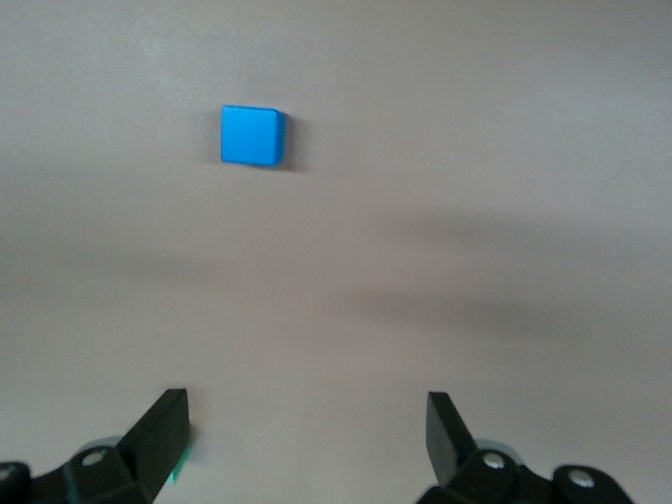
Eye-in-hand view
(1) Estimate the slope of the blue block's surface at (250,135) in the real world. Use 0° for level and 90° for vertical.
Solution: 3 deg
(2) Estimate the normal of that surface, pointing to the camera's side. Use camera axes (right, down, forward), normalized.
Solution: [0.02, 0.30, -0.95]
